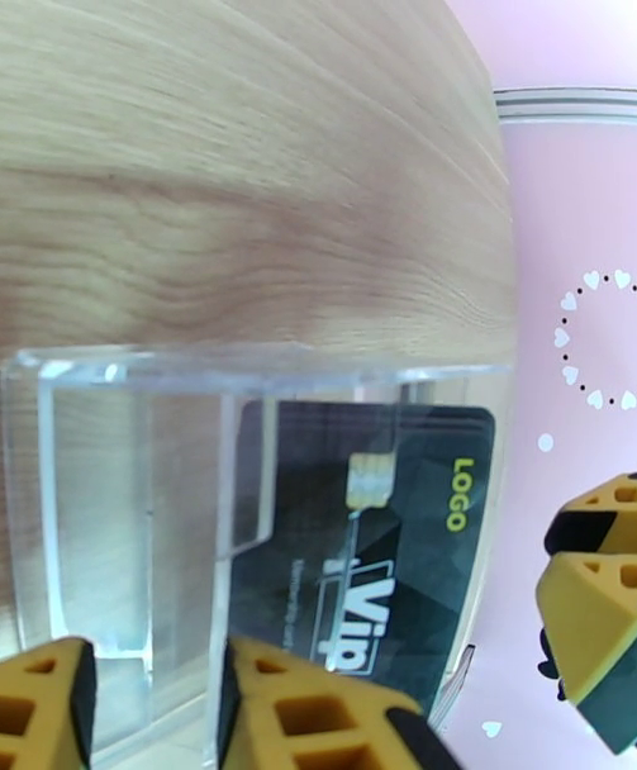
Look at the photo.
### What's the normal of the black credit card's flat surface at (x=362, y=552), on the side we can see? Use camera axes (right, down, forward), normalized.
[0.00, 0.07, -1.00]

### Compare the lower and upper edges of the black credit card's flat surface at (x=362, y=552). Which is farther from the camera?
lower

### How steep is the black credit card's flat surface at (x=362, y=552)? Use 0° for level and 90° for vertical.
60 deg

